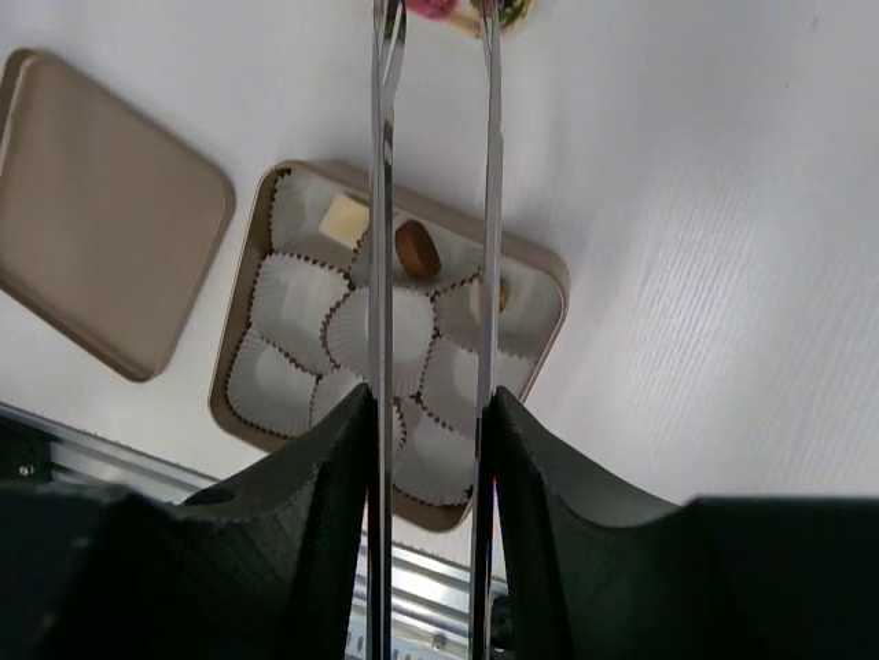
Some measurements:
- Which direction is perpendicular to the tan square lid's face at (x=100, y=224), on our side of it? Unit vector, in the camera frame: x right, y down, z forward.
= x=-0.24, y=0.30, z=-0.92
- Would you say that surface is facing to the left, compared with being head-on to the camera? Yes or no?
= yes
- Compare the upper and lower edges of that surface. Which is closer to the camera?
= upper
